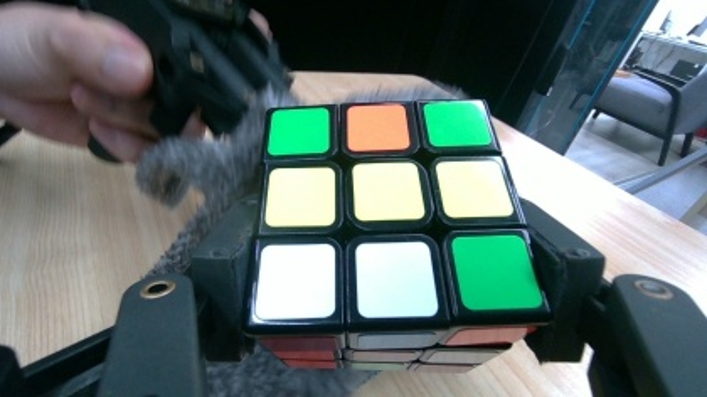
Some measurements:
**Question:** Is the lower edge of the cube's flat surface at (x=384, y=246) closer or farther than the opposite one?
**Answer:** Closer.

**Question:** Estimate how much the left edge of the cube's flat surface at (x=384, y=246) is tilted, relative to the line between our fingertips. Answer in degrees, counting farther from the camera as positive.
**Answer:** 3

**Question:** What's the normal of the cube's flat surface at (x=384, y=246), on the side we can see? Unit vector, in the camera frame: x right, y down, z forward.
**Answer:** [-0.03, -0.48, -0.88]

